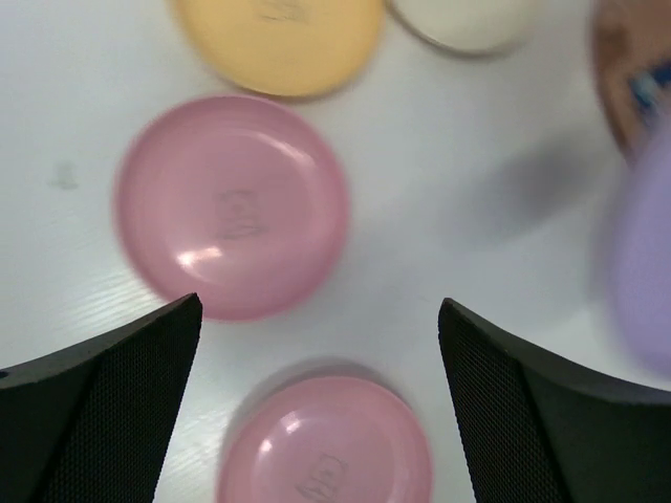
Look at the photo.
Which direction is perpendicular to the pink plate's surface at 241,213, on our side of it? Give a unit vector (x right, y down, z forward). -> x=0.25, y=-0.05, z=-0.97
